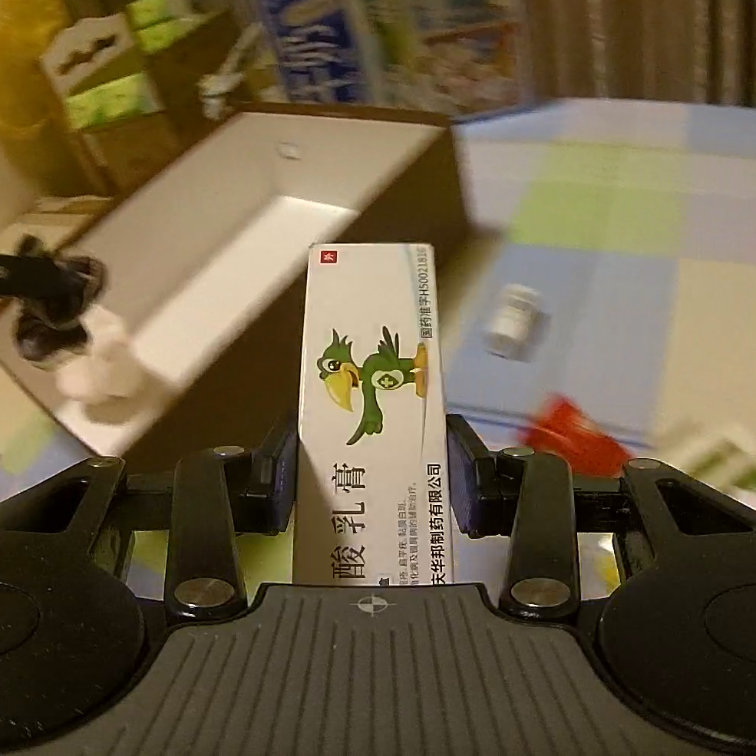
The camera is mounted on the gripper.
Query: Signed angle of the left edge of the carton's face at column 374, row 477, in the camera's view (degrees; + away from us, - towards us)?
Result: 0
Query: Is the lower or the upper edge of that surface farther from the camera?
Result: Upper
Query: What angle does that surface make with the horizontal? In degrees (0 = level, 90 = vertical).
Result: 23 degrees
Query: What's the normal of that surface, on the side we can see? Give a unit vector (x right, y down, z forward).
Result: (0.00, -0.34, -0.94)
